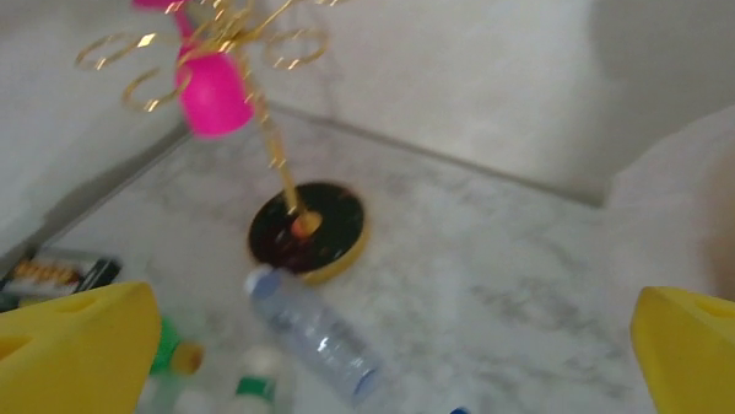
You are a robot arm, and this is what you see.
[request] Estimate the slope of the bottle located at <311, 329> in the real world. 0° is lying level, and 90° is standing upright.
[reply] 0 degrees
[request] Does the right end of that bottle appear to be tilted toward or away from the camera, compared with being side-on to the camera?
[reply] toward
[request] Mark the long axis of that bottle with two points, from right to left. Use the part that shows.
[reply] <373, 389> and <253, 272>
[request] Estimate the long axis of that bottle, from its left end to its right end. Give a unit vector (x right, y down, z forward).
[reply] (0.69, 0.44, -0.58)
